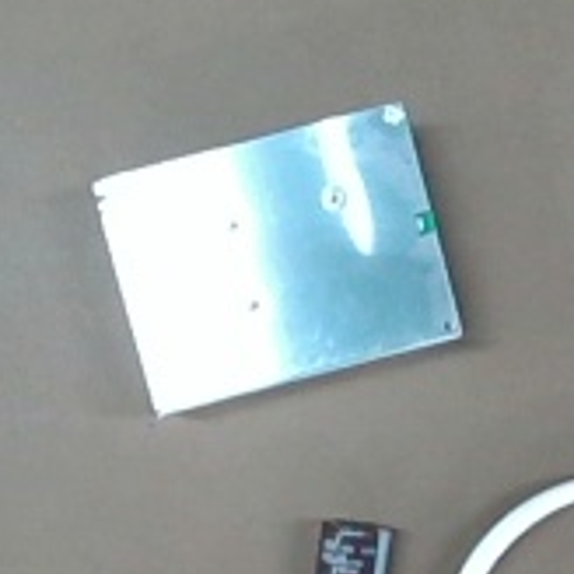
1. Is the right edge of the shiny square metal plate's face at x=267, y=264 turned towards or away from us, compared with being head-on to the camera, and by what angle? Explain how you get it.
Normal (right, down, forward): x=-0.05, y=-0.04, z=-1.00
Result: 4 deg towards
